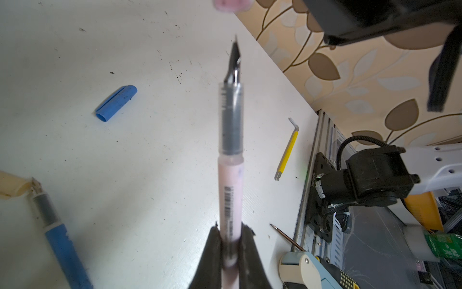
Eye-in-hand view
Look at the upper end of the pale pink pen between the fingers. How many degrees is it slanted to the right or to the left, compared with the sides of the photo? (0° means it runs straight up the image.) 0 degrees
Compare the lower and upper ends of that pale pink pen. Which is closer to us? the upper end
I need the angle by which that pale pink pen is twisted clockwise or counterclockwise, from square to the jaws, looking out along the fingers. 0 degrees
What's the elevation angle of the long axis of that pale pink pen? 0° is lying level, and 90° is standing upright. 36 degrees
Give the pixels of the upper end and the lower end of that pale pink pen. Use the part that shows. (x=231, y=40) and (x=230, y=288)
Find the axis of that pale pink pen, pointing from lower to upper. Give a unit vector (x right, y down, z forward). (0.01, -0.96, -0.28)
